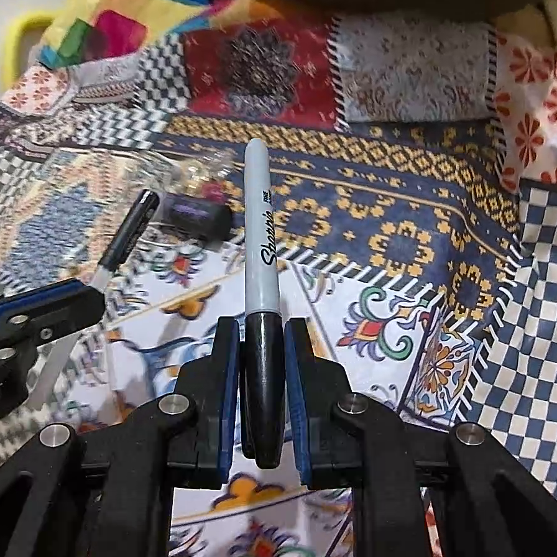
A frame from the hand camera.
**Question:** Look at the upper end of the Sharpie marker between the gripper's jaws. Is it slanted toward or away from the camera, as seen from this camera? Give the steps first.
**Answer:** Ends: upper (256, 138); lower (268, 469)
Axis, lower to upper (right, down, forward): x=-0.06, y=-0.86, z=0.50
Result: away

